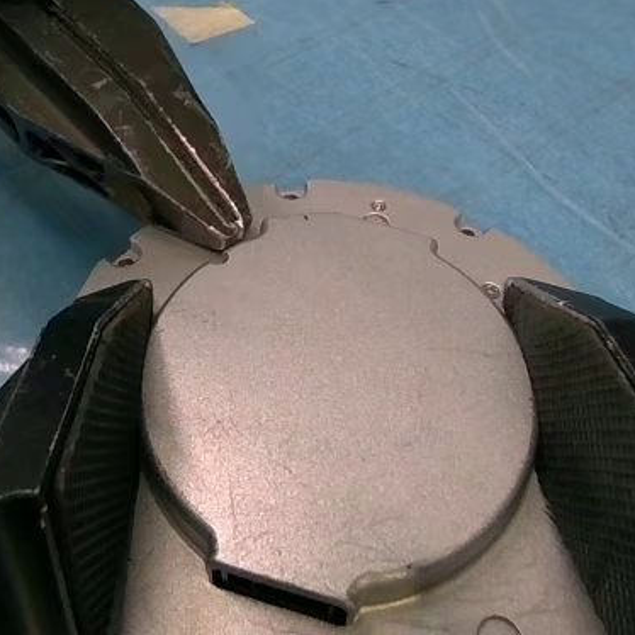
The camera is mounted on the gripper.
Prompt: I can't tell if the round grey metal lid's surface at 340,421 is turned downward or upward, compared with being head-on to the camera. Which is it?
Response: Upward.

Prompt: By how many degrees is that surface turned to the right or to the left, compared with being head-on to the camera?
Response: 6 degrees to the right.

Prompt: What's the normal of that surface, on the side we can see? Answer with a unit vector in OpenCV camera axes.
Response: [0.06, -0.61, -0.79]

